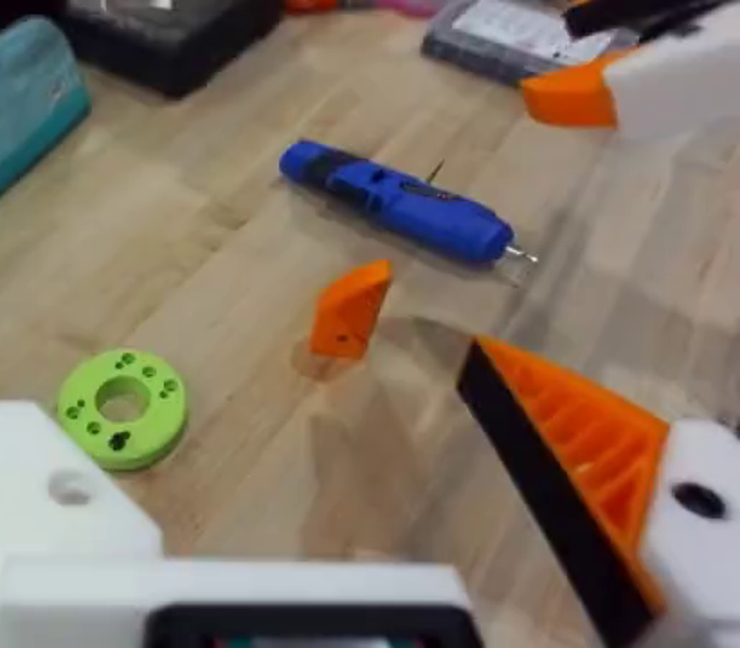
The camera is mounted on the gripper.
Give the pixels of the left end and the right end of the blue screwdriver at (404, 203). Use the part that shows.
(284, 150) and (536, 262)
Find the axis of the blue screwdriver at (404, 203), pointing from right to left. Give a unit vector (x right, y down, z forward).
(-0.85, -0.49, 0.21)
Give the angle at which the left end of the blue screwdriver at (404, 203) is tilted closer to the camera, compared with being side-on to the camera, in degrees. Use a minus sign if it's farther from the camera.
-15
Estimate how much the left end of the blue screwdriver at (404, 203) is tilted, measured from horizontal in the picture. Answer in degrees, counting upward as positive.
24
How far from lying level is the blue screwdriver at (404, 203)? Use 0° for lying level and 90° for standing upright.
2 degrees.
